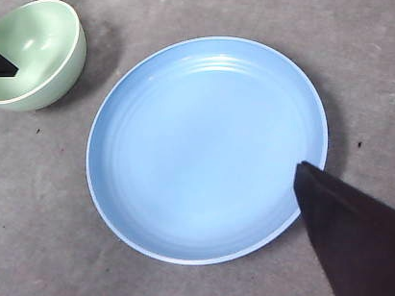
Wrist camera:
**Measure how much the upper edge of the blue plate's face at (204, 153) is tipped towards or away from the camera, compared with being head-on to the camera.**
23° away from the camera.

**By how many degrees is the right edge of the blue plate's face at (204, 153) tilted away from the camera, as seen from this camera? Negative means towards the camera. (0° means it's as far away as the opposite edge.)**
-15

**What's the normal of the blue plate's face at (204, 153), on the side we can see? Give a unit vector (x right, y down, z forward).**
x=-0.25, y=-0.39, z=-0.89

